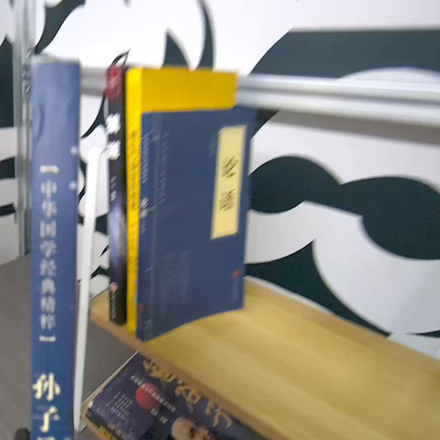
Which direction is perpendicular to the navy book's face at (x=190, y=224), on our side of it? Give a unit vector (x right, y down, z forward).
x=0.78, y=0.17, z=-0.60
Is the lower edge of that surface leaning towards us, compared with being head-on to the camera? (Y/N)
N
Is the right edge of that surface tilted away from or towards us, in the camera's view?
Away.
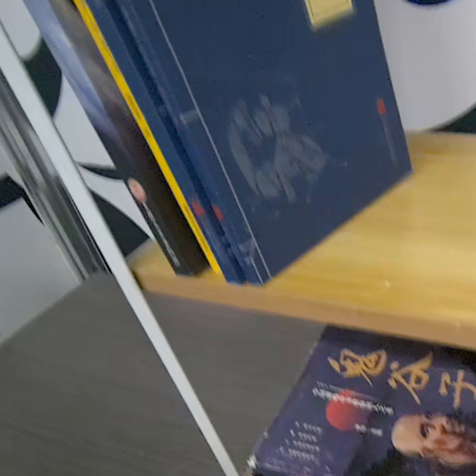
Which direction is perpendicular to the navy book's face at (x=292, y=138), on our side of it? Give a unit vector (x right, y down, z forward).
x=0.55, y=-0.02, z=-0.83
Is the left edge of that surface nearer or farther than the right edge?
Nearer.
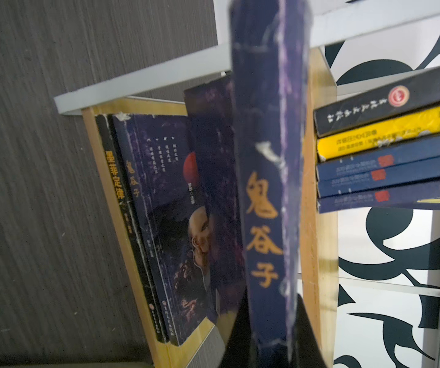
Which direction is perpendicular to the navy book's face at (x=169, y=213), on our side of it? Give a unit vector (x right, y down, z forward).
x=0.79, y=0.02, z=-0.61
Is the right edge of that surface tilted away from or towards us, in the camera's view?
Away.
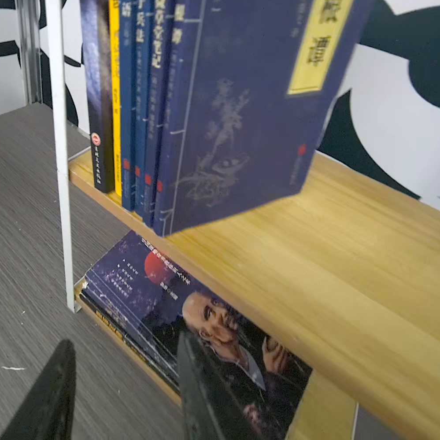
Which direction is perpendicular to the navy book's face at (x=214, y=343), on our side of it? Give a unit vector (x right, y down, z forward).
x=0.29, y=-0.62, z=-0.73
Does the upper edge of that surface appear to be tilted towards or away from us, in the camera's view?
Away.
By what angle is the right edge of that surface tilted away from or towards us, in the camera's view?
18 deg away.
